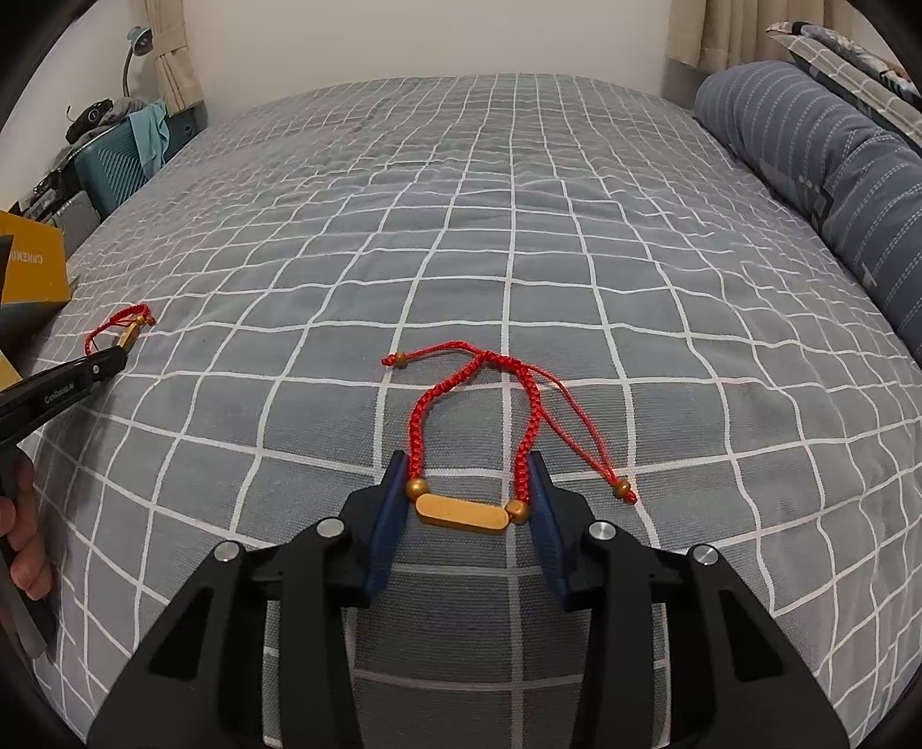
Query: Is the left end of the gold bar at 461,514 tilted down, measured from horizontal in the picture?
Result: No
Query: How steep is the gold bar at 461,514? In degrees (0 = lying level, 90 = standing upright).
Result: 2°
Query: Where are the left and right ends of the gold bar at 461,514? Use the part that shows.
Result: 414,504 and 508,523
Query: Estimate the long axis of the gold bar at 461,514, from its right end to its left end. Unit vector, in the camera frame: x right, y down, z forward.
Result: x=-0.98, y=-0.17, z=0.14
